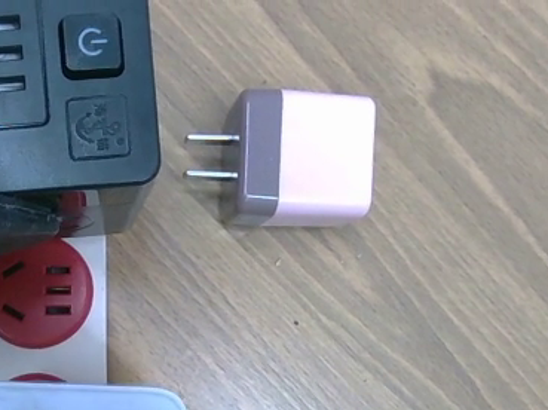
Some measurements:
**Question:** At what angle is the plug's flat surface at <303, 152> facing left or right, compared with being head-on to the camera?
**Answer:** right by 21°

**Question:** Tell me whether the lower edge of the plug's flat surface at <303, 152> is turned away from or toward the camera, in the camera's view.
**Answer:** toward the camera

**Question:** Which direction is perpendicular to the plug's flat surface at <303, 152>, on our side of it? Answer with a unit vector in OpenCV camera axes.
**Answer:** (0.30, -0.21, -0.93)

